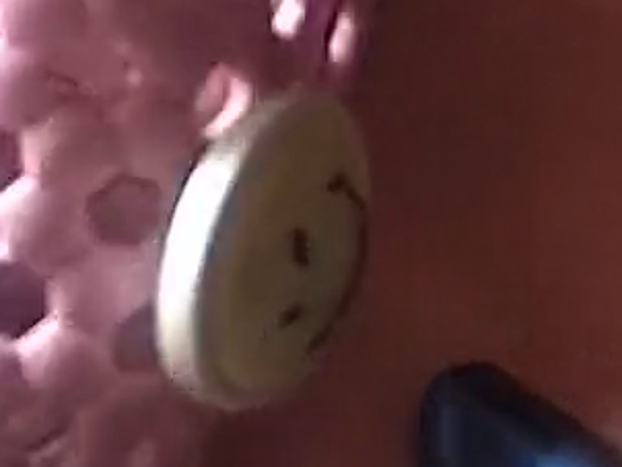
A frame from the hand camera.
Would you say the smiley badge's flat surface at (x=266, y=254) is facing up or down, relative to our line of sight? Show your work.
Normal (right, down, forward): x=0.81, y=0.22, z=-0.54
Result: down
